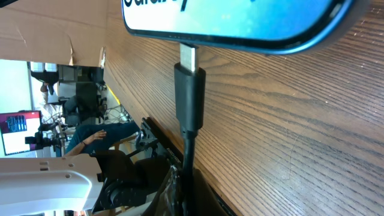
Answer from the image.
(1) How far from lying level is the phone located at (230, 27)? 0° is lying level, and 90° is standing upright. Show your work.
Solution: Ends: right (359, 31); left (123, 24)
Axis, left to right (right, down, forward): (0.70, 0.30, -0.65)
Up: (-0.76, 0.06, -0.65)
Result: 5°
